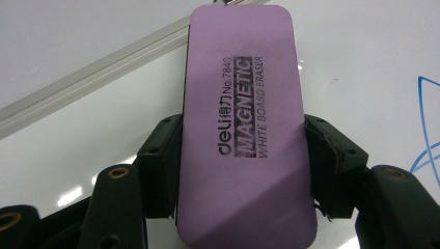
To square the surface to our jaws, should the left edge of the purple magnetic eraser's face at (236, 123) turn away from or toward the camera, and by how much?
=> Turn it toward the camera by 1°.
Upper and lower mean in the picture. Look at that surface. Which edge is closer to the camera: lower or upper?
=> Lower.
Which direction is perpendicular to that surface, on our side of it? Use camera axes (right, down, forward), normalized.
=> x=-0.01, y=-0.32, z=-0.95
